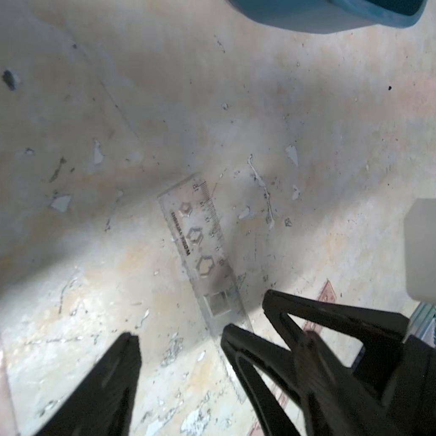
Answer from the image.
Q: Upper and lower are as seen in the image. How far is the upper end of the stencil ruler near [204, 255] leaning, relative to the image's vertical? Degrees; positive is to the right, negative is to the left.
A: -18
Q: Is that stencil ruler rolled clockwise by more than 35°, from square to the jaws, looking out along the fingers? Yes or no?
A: No.
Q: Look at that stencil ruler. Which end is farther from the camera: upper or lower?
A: The lower end.
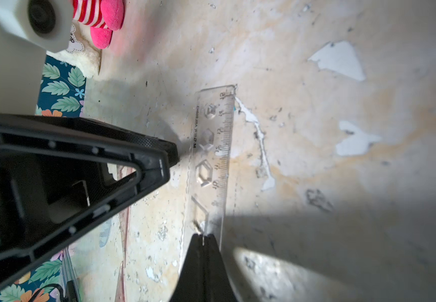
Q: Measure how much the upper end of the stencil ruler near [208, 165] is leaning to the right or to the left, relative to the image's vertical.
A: 6° to the right.
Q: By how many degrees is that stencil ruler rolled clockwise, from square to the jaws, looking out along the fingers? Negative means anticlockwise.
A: 7
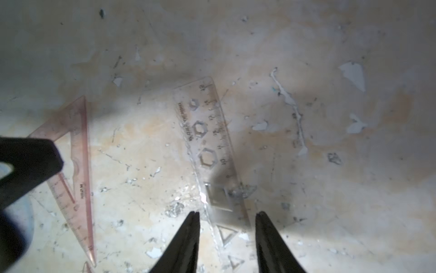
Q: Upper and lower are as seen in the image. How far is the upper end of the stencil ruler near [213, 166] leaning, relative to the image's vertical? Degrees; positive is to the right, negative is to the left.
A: -17
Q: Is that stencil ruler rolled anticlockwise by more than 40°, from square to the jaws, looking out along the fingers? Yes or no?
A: No.
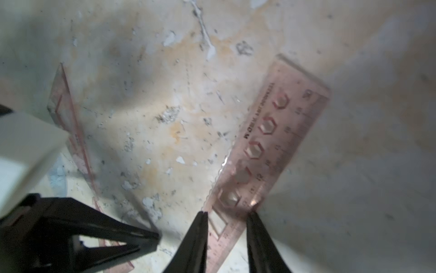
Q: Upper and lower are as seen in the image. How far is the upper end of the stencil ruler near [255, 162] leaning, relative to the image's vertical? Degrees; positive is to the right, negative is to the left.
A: 27
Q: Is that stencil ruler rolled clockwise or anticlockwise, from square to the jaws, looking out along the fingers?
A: Clockwise.
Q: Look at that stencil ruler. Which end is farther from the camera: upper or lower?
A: The lower end.
